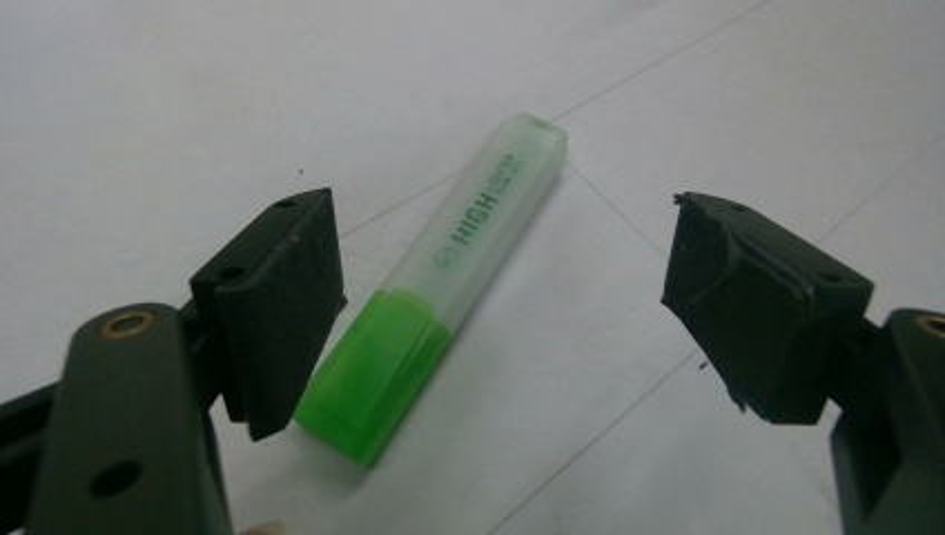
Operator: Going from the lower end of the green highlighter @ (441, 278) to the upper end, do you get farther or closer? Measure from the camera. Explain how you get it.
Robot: Ends: upper (546, 119); lower (331, 445)
Axis, lower to upper (right, down, forward): (0.49, -0.77, 0.41)
Result: Farther
